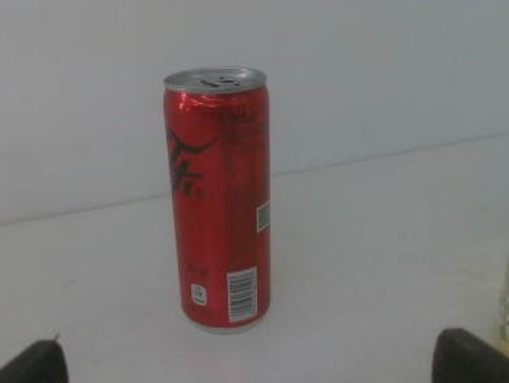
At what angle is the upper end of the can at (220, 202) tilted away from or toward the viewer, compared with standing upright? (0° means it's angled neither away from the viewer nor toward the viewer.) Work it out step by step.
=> Ends: upper (212, 68); lower (228, 332)
Axis, lower to upper (right, down, forward): x=-0.03, y=-0.90, z=-0.43
Up: x=-0.02, y=-0.91, z=-0.42
Result: toward by 1 degree
